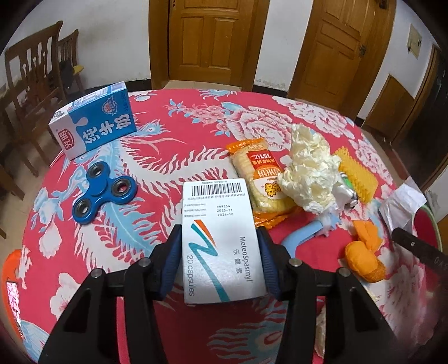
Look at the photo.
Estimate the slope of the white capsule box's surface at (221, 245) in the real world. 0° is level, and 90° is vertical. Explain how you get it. Normal (right, down, forward): [0.04, -0.58, -0.81]
Up: [0.10, -0.60, -0.80]
Result: 4°.
